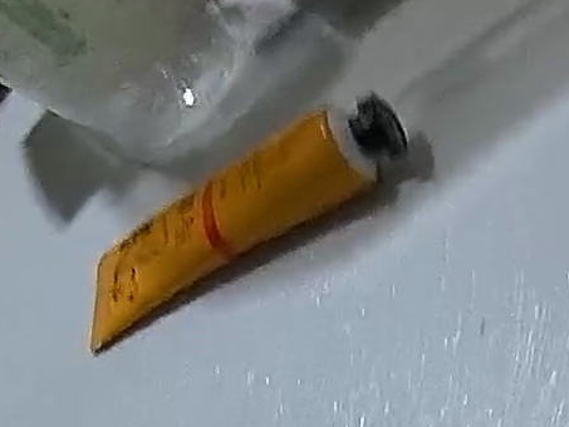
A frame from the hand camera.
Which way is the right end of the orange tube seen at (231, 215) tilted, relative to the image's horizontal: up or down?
up
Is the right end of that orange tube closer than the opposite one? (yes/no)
yes
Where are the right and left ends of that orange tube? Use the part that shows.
(398, 119) and (73, 323)
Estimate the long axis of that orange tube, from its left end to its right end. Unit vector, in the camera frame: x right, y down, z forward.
(0.75, -0.45, -0.48)
